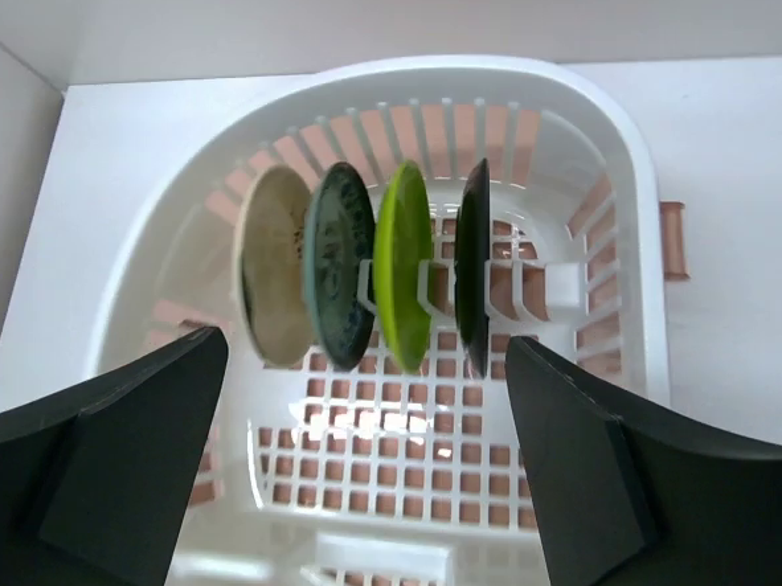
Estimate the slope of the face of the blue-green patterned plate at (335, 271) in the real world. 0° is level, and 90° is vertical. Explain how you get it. Normal (right, down, forward): x=0.98, y=-0.01, z=-0.22
Up: x=-0.17, y=-0.26, z=-0.95
Result: 88°
